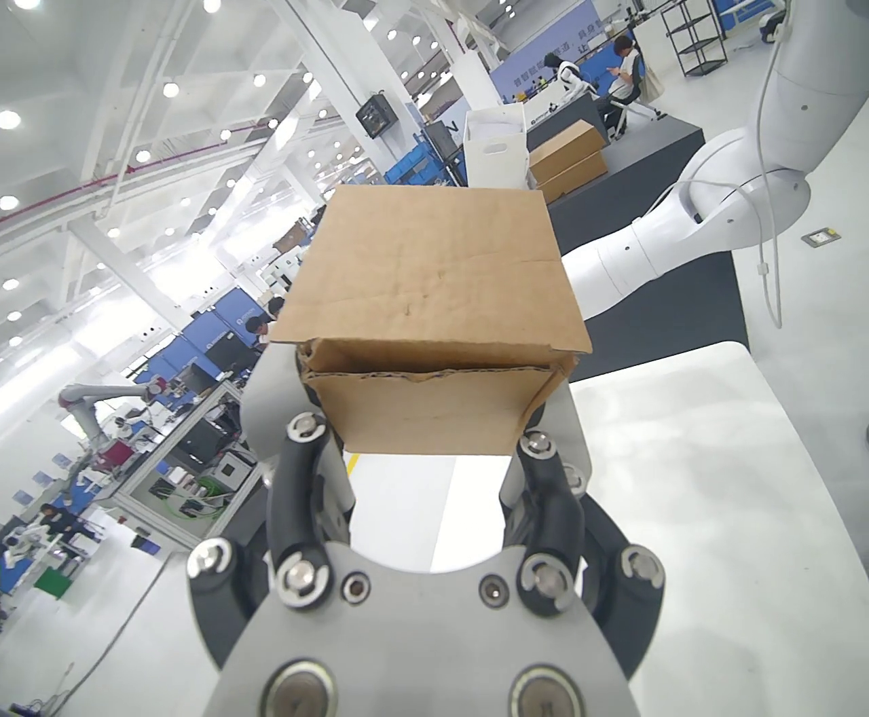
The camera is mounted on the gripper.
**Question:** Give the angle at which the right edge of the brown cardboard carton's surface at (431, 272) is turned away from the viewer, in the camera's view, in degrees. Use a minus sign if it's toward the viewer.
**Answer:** -1

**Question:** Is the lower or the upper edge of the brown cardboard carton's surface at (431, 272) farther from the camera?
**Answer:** The upper edge

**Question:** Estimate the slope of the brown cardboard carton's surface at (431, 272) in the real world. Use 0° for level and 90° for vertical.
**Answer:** 42 degrees

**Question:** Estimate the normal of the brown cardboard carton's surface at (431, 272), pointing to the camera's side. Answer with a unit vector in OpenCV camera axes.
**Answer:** [-0.01, -0.56, -0.83]

